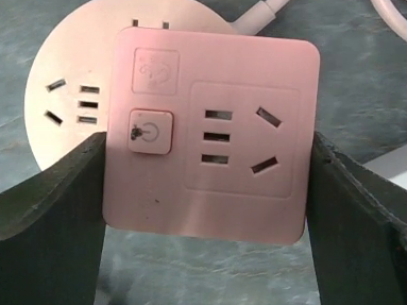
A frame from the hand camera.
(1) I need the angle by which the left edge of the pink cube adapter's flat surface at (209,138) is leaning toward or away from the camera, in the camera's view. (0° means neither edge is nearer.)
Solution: away by 2°
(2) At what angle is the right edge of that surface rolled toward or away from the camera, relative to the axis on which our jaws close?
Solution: toward by 1°
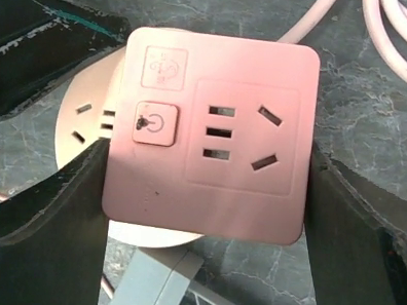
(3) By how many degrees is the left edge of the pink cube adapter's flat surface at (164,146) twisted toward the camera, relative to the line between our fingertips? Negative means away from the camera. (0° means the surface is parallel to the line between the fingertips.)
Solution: -3
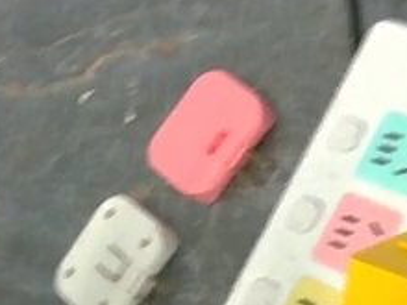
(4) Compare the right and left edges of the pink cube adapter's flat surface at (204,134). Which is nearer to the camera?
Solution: right
